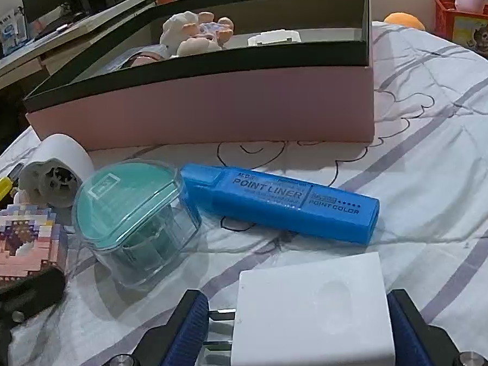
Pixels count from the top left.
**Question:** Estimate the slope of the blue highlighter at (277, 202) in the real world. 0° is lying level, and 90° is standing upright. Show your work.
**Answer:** Ends: right (376, 225); left (178, 180)
Axis, left to right (right, down, forward): (0.85, 0.18, -0.49)
Up: (-0.25, -0.73, -0.63)
Result: 2°

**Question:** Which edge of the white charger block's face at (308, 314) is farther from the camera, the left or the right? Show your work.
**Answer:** Normal (right, down, forward): (-0.28, -0.74, -0.61)
Result: Left

